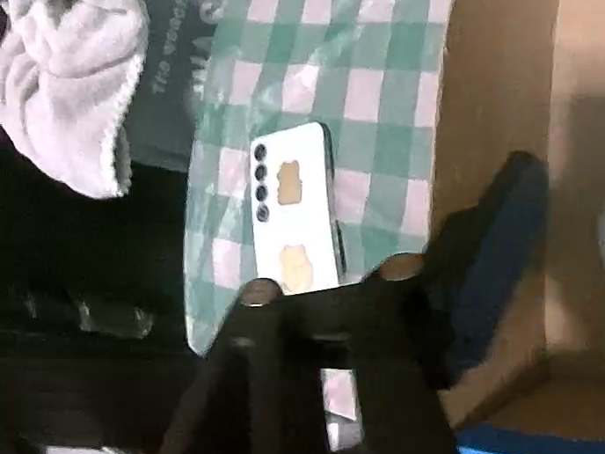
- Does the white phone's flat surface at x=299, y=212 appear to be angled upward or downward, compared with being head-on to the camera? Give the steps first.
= Normal (right, down, forward): x=-0.64, y=-0.11, z=-0.76
Result: upward
